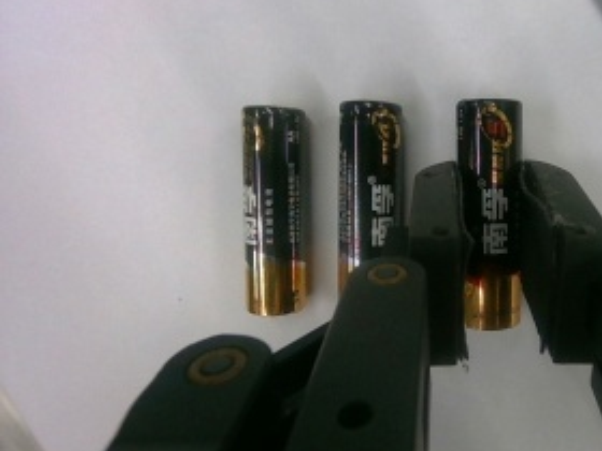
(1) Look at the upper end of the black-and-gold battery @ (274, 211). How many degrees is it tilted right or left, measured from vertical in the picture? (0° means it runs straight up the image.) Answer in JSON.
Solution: {"direction": "left", "degrees": 1}
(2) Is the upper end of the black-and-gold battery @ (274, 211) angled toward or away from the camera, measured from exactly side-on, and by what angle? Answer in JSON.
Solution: {"direction": "toward", "degrees": 8}
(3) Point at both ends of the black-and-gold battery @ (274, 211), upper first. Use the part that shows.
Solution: (272, 107) and (276, 314)
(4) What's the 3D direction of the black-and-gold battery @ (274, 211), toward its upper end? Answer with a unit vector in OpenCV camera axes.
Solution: x=-0.02, y=-0.99, z=-0.16
